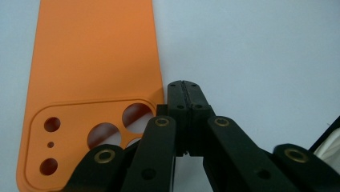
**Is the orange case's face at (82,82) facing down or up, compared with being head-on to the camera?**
Up.

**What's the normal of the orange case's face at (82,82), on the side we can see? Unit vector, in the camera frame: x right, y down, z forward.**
(0.14, -0.31, -0.94)

